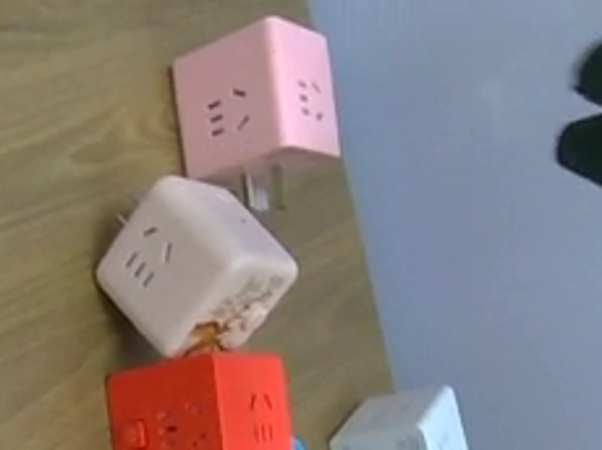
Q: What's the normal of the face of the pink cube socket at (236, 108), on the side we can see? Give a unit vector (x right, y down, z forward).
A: [-0.50, -0.05, -0.86]
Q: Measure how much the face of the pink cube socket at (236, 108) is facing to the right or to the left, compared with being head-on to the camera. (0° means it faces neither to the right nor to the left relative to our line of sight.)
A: Left by 34 degrees
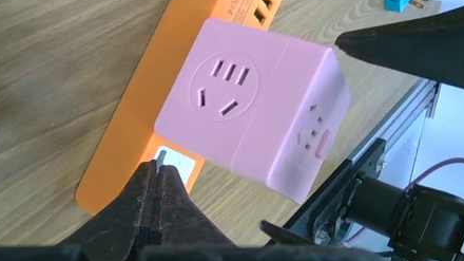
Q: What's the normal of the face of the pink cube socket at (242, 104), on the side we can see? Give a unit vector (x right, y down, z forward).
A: [-0.34, -0.29, -0.89]
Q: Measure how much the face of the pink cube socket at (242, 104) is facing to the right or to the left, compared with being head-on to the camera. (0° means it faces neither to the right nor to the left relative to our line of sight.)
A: Left by 20 degrees
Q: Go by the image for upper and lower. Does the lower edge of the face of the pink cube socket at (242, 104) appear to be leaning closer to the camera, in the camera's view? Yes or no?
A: Yes
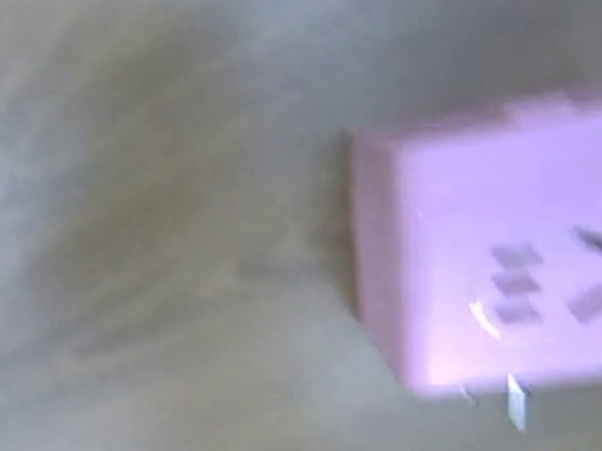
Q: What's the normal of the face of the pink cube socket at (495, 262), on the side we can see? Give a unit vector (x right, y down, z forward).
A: [0.11, 0.15, -0.98]
